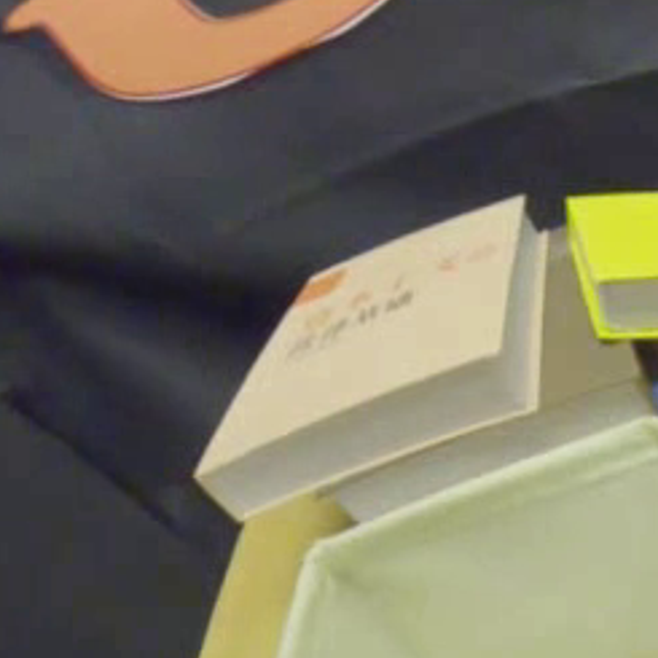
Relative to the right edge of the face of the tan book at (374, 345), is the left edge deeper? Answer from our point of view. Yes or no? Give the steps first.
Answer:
Normal (right, down, forward): (-0.51, -0.80, -0.31)
Result: Yes
